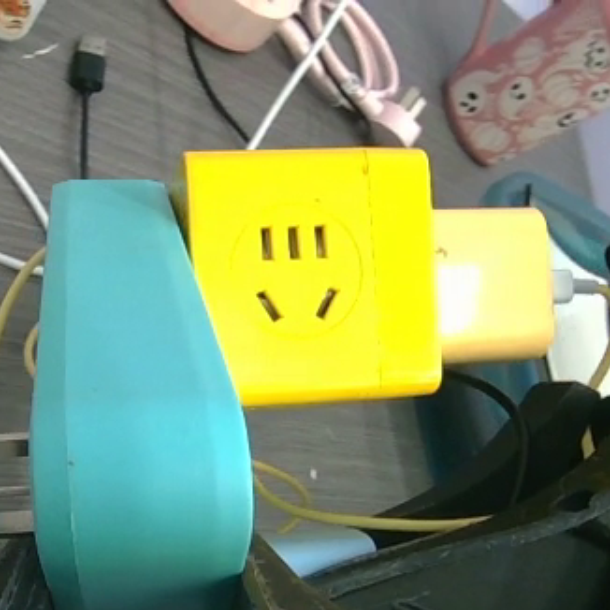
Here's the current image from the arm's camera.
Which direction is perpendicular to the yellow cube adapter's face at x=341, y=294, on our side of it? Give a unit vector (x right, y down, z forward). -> (0.31, -0.20, -0.93)
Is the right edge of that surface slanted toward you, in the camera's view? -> no
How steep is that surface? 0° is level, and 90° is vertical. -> 34°
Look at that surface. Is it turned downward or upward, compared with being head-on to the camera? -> upward
